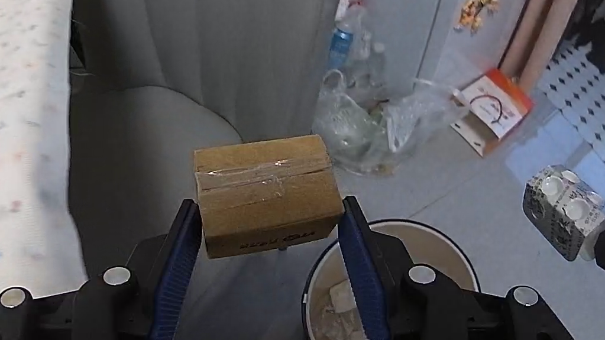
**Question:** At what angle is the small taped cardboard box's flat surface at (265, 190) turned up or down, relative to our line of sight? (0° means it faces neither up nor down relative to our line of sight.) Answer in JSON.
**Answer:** {"direction": "up", "degrees": 22}

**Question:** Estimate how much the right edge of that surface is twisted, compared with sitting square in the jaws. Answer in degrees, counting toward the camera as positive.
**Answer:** -5

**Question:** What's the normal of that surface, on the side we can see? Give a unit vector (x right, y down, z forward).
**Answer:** (0.18, -0.42, -0.89)

